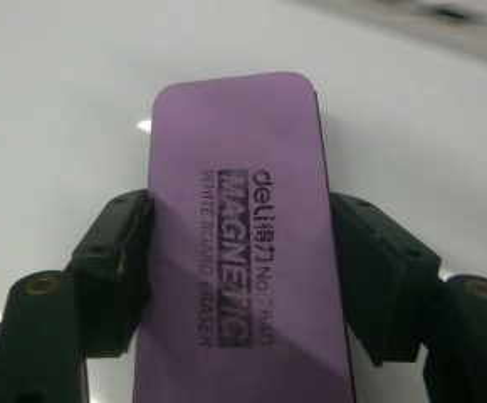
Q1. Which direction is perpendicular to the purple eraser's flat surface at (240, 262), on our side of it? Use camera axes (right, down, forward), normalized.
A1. (-0.04, -0.31, -0.95)

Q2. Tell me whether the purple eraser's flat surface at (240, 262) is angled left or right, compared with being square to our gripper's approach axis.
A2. Left

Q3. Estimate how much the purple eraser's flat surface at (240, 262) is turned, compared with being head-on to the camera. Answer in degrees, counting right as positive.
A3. -2

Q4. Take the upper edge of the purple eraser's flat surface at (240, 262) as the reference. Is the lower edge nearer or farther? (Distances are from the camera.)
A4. Nearer

